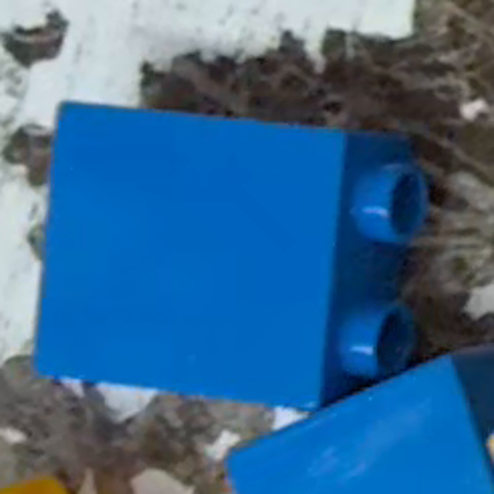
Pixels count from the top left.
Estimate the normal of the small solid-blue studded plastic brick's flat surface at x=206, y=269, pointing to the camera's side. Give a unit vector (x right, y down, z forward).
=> (-0.58, 0.02, -0.81)
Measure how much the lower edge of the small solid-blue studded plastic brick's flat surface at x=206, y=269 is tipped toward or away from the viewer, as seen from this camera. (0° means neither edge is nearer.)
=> 2 deg away
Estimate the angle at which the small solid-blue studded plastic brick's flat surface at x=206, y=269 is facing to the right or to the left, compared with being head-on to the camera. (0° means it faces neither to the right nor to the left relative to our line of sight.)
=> 37 deg left
